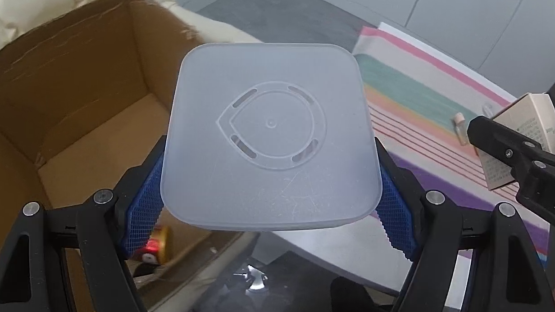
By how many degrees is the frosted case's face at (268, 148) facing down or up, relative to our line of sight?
17 deg up.
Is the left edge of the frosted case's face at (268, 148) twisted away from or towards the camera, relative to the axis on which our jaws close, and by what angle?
0 deg.
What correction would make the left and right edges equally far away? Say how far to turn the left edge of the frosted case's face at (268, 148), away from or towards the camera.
Turn it 1 deg away from the camera.
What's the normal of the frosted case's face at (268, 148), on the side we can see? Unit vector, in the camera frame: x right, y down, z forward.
[0.05, -0.28, -0.96]
